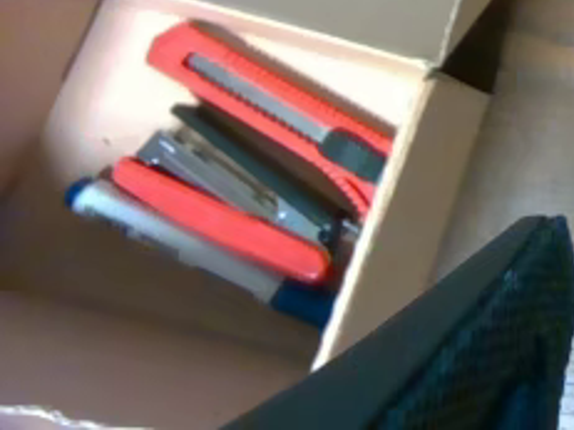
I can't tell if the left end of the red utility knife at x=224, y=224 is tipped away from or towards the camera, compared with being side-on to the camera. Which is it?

Away from the camera.

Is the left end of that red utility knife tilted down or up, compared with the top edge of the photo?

Up.

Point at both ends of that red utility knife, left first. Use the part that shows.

x=111, y=169 and x=326, y=274

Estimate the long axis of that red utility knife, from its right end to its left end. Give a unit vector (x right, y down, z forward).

(-0.80, -0.49, 0.34)

